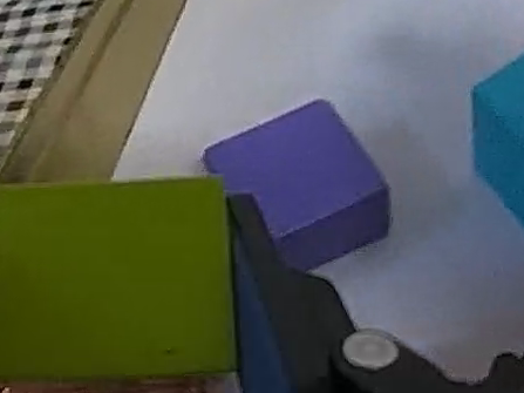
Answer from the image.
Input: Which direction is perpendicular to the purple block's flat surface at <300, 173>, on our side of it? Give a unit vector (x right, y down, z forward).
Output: x=-0.14, y=-0.58, z=-0.80
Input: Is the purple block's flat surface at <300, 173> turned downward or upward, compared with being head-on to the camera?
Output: Upward.
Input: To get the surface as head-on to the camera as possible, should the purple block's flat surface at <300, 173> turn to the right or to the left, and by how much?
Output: Turn it 8 degrees to the right.
